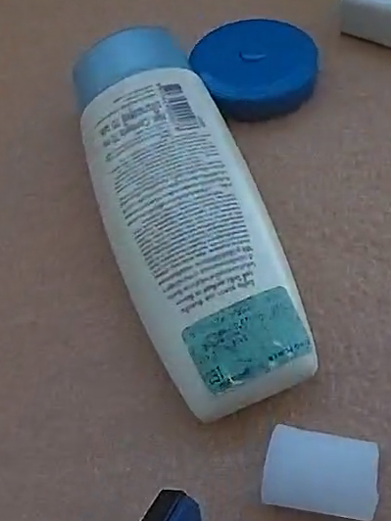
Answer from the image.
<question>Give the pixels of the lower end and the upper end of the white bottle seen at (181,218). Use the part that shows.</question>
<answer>(258,402) and (114,32)</answer>
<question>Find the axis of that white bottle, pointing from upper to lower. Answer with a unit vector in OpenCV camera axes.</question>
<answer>x=0.34, y=0.82, z=-0.45</answer>
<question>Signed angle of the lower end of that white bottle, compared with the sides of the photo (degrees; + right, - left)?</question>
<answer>21</answer>
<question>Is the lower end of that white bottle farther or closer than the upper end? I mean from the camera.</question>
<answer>Closer</answer>
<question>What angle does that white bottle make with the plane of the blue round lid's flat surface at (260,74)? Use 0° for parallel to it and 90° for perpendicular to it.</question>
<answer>3°</answer>
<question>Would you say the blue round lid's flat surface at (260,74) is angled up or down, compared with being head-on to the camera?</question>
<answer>Up</answer>
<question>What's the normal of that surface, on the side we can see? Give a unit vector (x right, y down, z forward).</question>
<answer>x=-0.13, y=-0.49, z=-0.86</answer>
